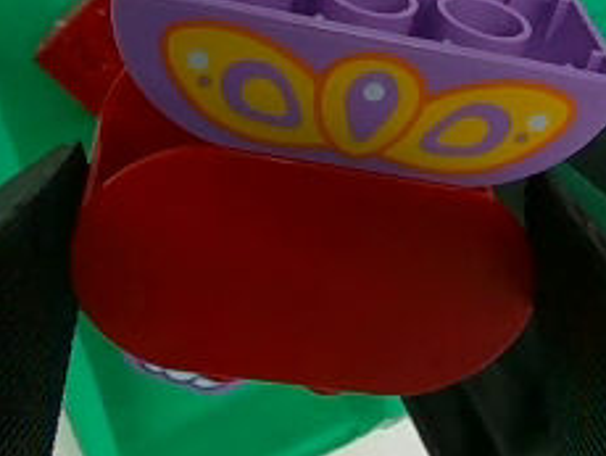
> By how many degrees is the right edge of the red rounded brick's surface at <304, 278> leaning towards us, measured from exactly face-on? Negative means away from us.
-4
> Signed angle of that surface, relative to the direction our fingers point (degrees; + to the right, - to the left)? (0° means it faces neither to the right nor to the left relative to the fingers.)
6
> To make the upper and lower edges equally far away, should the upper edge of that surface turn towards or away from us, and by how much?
Turn it 41 degrees away from us
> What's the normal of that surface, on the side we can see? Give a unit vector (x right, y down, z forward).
x=0.05, y=0.62, z=-0.79
